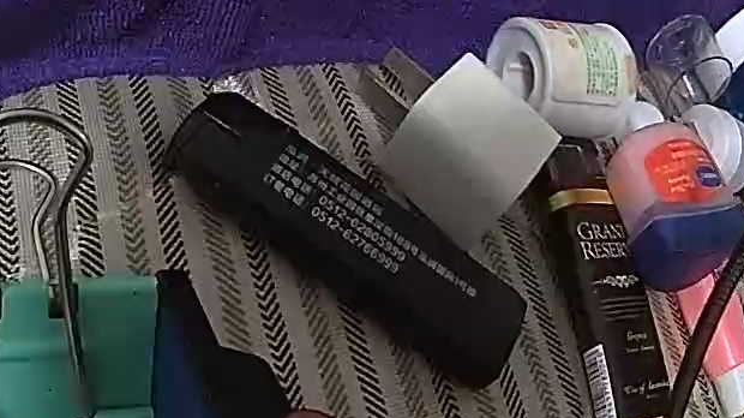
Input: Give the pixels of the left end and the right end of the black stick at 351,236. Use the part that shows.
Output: 184,118 and 512,357
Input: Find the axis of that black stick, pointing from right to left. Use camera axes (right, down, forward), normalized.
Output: [-0.82, -0.57, -0.07]
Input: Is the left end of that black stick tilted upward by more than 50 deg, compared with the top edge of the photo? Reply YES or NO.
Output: NO
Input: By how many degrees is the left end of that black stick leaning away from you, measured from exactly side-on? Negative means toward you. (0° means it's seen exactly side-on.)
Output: -4
